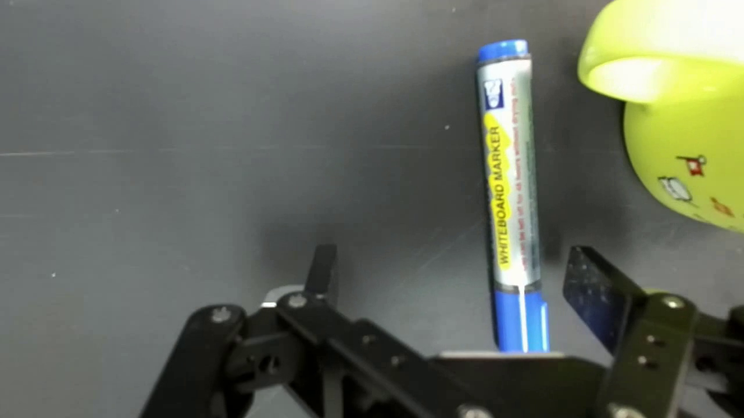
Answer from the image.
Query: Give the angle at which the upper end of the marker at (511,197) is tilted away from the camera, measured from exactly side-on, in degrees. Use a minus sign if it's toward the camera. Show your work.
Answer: Ends: upper (499,42); lower (524,352)
Axis, lower to upper (right, down, forward): x=-0.15, y=-0.97, z=-0.20
Result: -14
